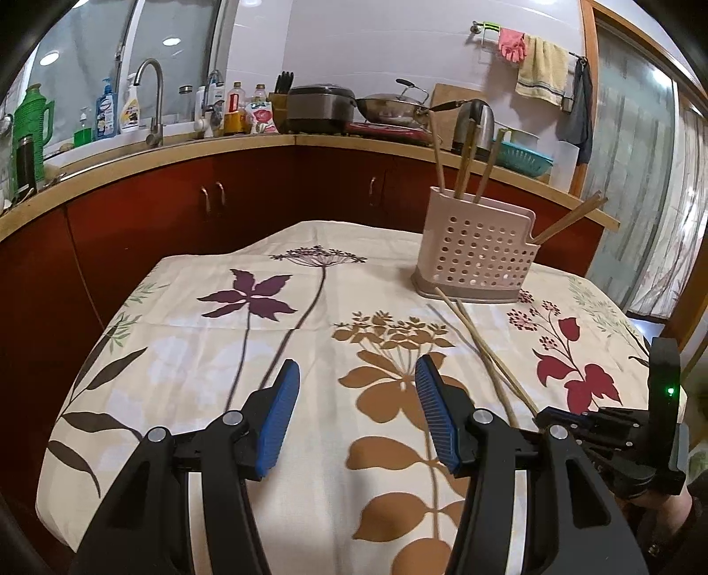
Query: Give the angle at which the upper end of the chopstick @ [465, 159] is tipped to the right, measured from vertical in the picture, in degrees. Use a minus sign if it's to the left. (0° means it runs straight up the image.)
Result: 11
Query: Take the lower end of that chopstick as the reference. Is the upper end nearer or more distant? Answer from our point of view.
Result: Nearer
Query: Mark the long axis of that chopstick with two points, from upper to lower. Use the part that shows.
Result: [472, 120] and [457, 199]
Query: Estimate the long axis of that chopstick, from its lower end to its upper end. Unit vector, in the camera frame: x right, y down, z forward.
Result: [-0.03, -0.66, -0.75]
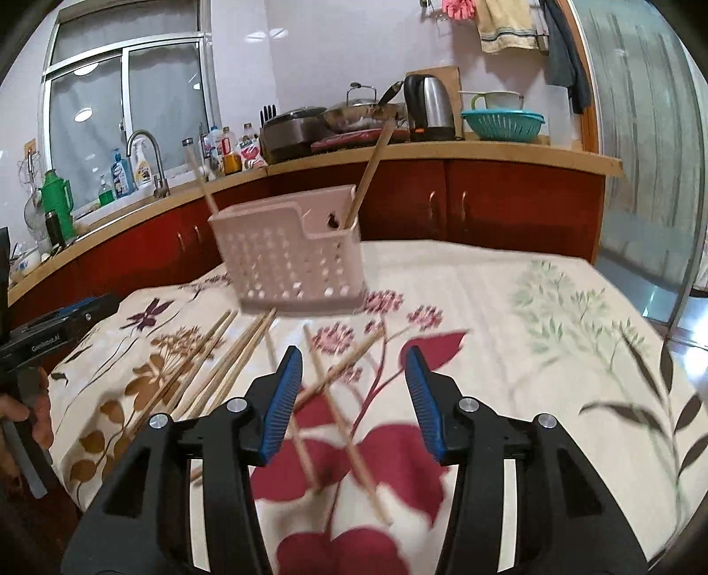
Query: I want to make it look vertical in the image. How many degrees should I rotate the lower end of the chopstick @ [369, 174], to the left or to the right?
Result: Turn it 23° right
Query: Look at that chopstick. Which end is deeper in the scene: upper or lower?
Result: Lower
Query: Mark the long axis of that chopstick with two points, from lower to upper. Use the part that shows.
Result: [345, 229] and [392, 120]
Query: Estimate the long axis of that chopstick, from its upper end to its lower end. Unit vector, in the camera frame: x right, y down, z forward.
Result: [-0.31, 0.55, 0.78]
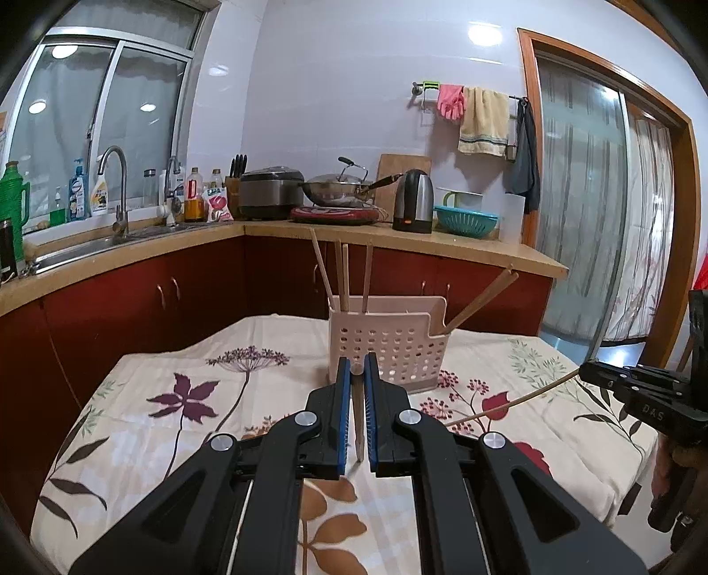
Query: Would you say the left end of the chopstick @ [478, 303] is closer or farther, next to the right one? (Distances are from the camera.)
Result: Farther
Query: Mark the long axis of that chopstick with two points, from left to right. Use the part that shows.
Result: [439, 335] and [515, 270]
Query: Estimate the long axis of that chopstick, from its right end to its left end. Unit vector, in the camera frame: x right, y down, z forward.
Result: [-0.53, 0.64, 0.55]
